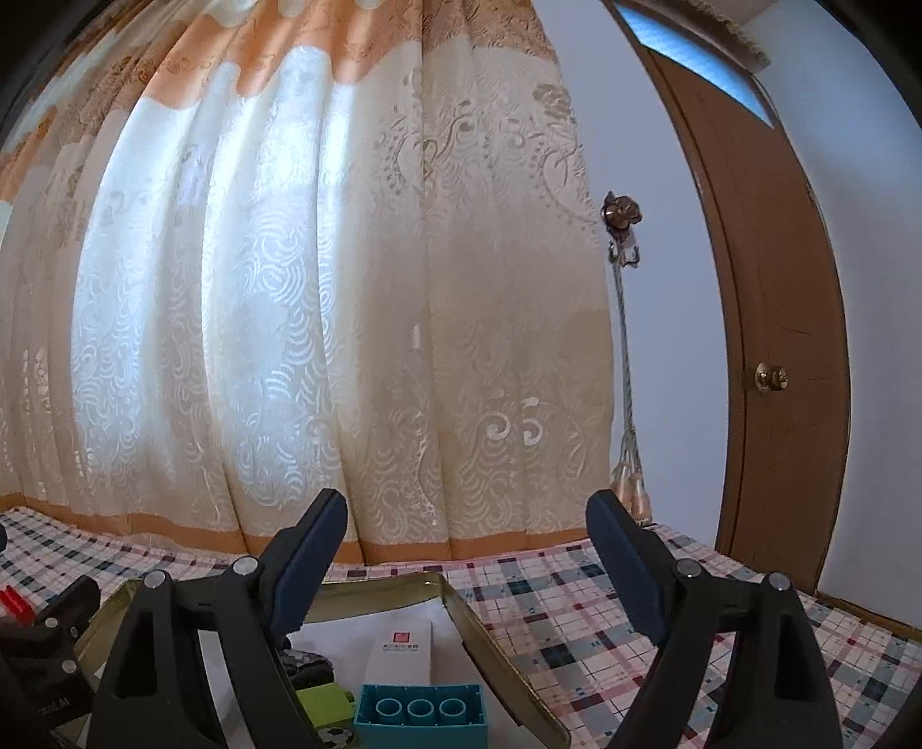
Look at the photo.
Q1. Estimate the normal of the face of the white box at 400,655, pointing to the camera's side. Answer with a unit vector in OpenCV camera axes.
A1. (-0.03, -1.00, -0.02)

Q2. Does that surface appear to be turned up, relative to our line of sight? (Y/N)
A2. Y

